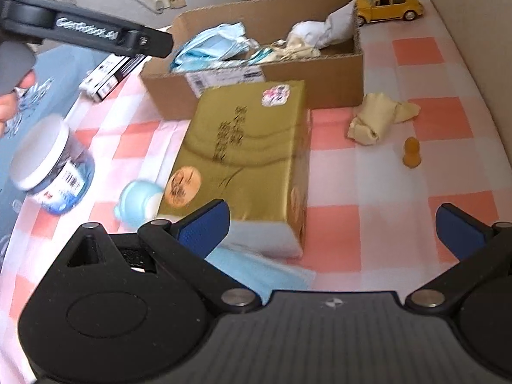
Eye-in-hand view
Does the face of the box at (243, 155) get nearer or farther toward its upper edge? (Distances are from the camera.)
farther
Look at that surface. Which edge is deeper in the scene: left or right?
left
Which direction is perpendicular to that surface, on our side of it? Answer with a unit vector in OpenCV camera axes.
[-0.27, -0.50, -0.82]
